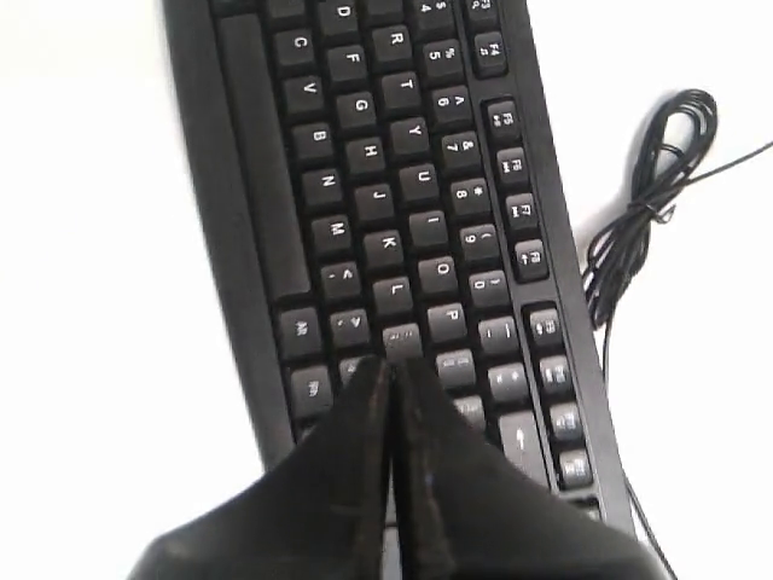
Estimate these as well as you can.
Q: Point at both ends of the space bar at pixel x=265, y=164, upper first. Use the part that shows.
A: x=237, y=16 and x=291, y=298
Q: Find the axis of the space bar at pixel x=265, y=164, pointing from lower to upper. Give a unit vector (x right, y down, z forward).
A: (-0.19, -0.98, -0.04)
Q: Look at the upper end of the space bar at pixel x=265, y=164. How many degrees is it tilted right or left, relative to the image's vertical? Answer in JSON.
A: {"direction": "left", "degrees": 11}
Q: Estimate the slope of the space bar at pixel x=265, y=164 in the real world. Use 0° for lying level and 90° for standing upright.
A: 1°
